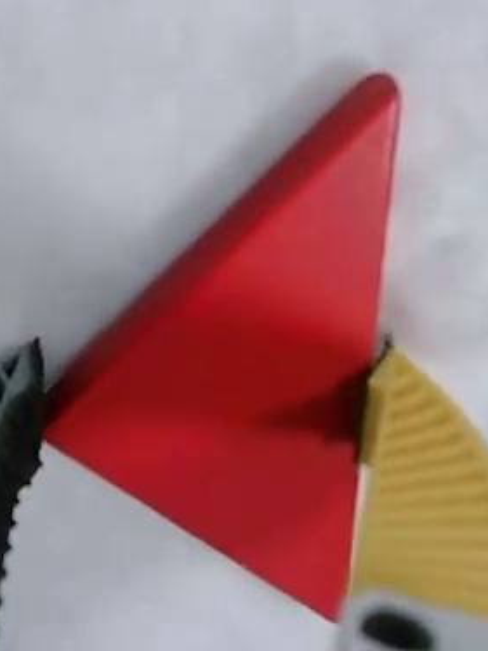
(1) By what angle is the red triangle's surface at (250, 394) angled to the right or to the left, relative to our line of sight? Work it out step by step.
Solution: Normal (right, down, forward): x=0.17, y=0.52, z=-0.84
Result: right by 12°
